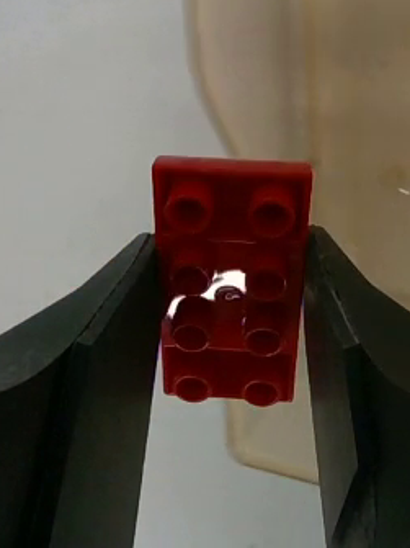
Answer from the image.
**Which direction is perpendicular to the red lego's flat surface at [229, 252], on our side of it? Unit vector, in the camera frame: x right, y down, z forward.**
[-0.09, 0.56, -0.82]

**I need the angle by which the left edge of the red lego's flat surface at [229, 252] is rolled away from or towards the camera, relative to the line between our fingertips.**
1 deg away.

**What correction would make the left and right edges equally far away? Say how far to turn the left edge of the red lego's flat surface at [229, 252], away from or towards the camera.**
Turn it 4 deg towards the camera.

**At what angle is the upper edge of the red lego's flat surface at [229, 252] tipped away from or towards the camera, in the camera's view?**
32 deg towards.

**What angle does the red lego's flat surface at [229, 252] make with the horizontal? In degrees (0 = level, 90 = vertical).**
24 deg.

